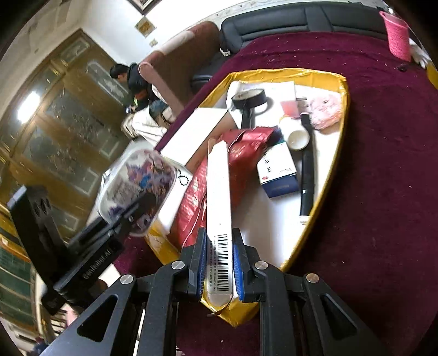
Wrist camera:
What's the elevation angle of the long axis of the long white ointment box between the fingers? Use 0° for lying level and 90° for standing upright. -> 2°
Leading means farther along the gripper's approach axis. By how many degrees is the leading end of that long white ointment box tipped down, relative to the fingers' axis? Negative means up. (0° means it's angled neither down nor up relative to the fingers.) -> -43
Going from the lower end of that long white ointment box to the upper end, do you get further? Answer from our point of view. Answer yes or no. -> yes
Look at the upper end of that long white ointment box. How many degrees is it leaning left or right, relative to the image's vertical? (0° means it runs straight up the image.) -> 0°
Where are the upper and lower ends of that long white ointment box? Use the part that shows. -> (218,140) and (218,311)
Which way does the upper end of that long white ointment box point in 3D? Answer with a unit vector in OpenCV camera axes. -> x=0.00, y=-0.81, z=0.58
